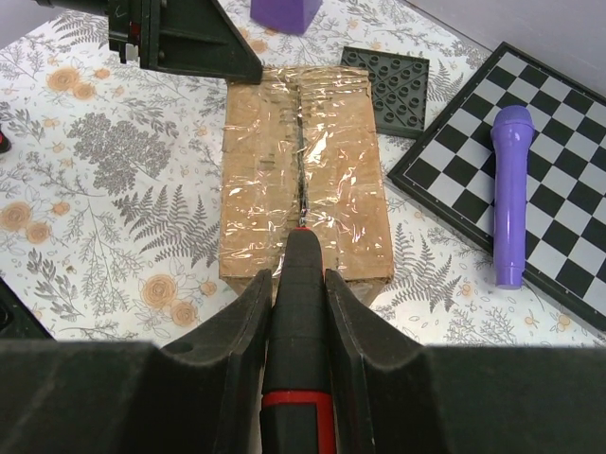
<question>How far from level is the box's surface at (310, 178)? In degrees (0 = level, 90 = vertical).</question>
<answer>1 degree</answer>
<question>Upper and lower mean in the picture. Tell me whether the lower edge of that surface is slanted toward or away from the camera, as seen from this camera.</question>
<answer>Toward the camera</answer>
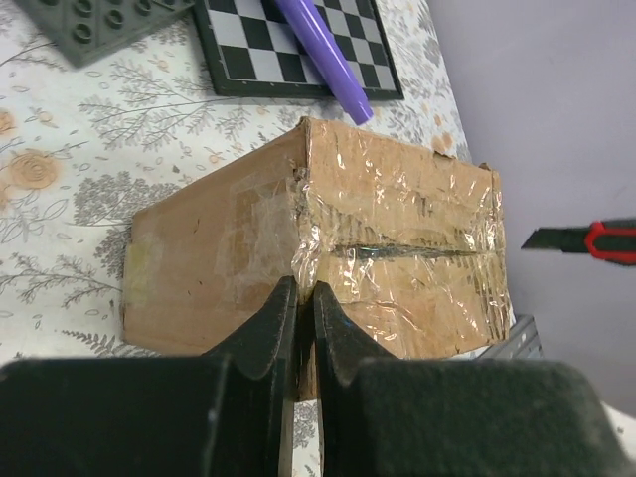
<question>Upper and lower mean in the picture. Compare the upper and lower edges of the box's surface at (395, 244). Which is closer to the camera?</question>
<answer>The lower edge</answer>
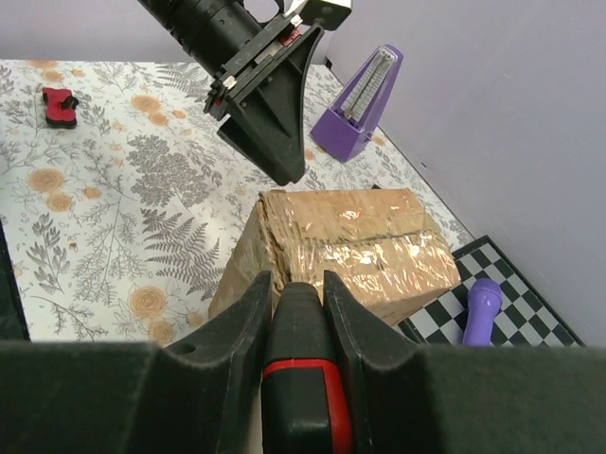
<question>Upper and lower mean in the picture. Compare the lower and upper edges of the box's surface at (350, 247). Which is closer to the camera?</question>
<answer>The lower edge</answer>
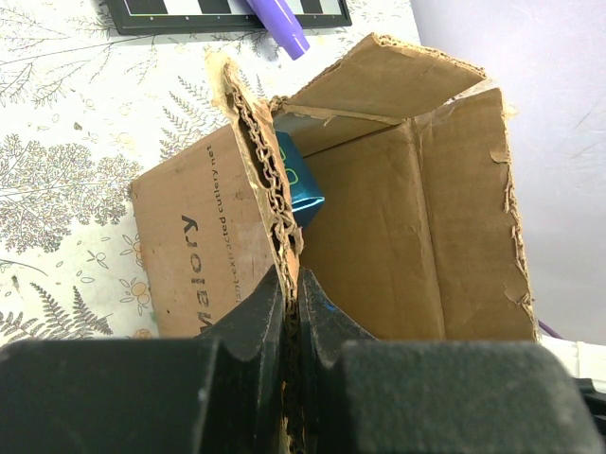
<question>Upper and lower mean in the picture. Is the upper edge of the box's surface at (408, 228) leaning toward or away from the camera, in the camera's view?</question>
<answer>Toward the camera</answer>
